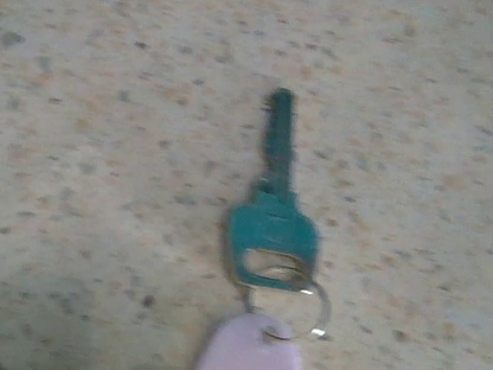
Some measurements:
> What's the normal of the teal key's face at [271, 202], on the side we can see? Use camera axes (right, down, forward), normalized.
x=0.44, y=-0.30, z=-0.85
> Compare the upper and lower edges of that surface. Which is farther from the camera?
upper
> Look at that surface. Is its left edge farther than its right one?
no
